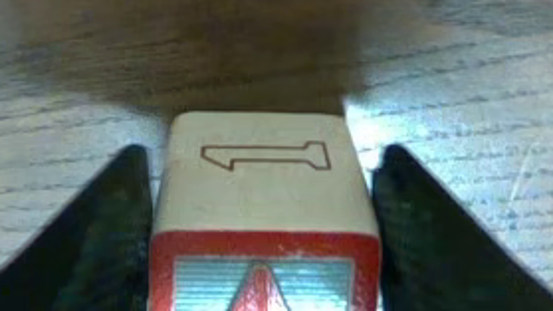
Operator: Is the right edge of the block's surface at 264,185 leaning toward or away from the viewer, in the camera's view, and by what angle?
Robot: Away by 3°
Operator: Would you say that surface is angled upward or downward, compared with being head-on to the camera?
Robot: Up
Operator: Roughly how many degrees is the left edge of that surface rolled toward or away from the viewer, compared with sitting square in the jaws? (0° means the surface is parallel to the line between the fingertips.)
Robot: Toward by 1°
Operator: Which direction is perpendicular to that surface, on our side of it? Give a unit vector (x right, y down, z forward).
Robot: x=0.05, y=-0.78, z=-0.62
